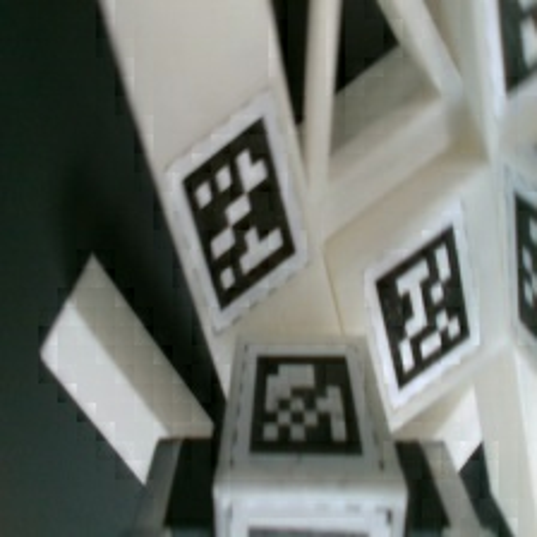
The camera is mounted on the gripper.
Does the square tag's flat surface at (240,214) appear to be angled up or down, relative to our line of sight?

down

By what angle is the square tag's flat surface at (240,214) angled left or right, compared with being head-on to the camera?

right by 1°

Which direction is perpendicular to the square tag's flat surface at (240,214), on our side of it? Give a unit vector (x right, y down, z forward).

x=0.09, y=0.39, z=-0.92

